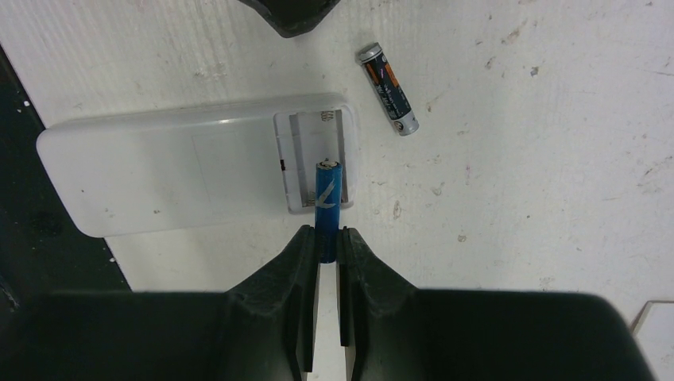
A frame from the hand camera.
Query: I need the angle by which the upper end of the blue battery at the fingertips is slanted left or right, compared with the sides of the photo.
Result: 3 degrees right.
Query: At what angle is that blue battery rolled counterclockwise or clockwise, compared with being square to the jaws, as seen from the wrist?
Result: 4 degrees clockwise.
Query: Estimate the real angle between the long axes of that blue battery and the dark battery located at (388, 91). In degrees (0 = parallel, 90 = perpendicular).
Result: 36 degrees.
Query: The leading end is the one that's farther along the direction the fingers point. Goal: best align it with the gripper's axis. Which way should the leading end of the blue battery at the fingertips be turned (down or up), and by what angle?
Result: Turn it 57 degrees down.
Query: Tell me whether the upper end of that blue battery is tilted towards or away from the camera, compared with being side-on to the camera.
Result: Towards the camera.
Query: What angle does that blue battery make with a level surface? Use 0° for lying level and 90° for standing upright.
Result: 11 degrees.
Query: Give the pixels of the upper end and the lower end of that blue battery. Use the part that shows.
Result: (330, 160) and (325, 263)
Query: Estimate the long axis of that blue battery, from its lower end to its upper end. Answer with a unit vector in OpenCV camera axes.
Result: (0.06, -0.96, -0.29)
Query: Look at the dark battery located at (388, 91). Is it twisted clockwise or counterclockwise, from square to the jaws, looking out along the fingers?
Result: Counterclockwise.
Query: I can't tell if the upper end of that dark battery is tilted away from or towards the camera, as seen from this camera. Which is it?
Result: Towards the camera.
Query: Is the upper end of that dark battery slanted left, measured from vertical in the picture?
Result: Yes.
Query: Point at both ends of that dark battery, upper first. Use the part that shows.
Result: (366, 47) and (410, 134)
